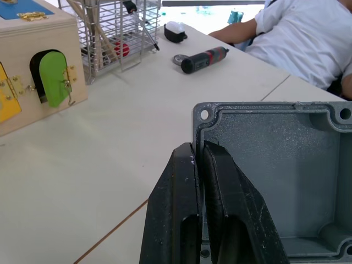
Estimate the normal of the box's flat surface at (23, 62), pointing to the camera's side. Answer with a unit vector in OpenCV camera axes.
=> [0.79, 0.50, -0.36]
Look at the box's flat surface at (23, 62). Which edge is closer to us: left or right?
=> Left.
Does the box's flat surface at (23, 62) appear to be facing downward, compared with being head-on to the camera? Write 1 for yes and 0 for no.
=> 1
